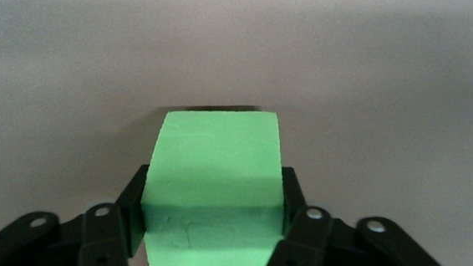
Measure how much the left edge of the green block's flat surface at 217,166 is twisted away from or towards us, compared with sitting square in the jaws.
2 degrees towards

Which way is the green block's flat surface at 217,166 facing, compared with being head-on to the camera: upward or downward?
up

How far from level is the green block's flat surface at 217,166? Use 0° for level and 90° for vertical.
70 degrees

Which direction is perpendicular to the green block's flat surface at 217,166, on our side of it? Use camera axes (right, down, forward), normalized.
[0.01, -0.69, -0.72]

